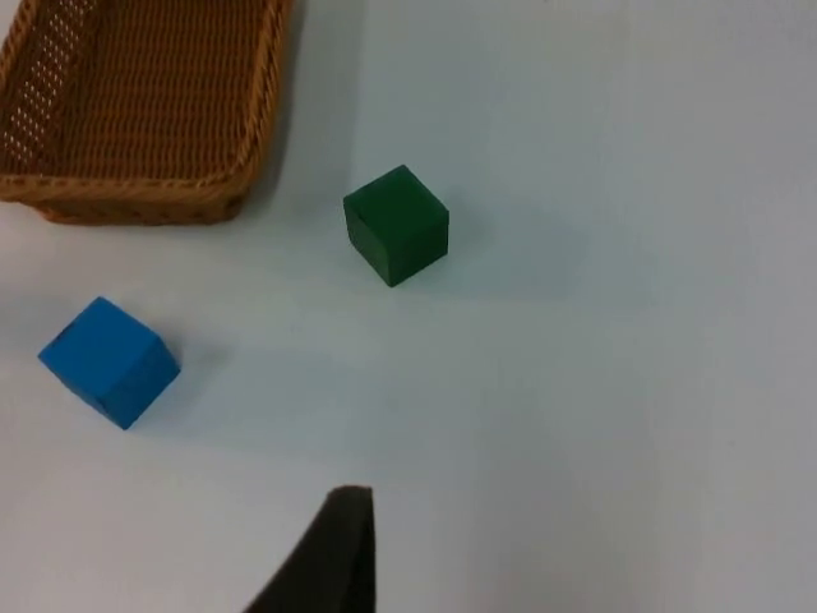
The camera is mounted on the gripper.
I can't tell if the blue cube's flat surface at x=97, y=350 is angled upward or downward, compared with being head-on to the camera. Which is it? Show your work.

Normal (right, down, forward): (0.02, -0.50, -0.87)
Result: Upward.

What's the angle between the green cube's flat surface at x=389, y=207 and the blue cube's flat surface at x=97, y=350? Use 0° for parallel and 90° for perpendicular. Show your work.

Normal (right, down, forward): (-0.01, -0.49, -0.87)
Other normal: (0.02, -0.50, -0.87)
Result: 2°.

